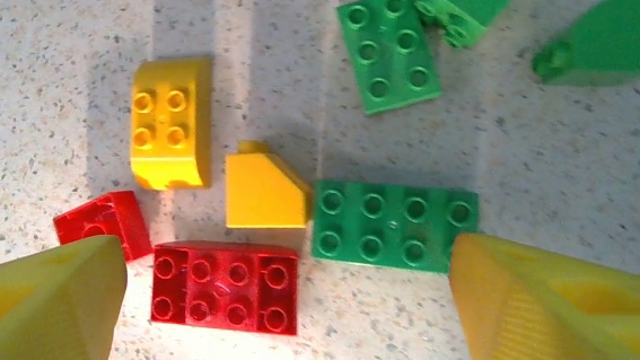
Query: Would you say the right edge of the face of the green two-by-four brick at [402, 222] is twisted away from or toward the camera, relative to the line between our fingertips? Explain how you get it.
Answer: Normal (right, down, forward): [-0.12, 0.01, -0.99]
Line between the fingertips: [1.00, -0.02, 0.07]
Result: toward the camera
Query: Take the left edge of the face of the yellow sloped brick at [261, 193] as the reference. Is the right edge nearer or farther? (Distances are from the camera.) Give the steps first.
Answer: Normal (right, down, forward): [-0.11, 0.04, -0.99]
Result: nearer
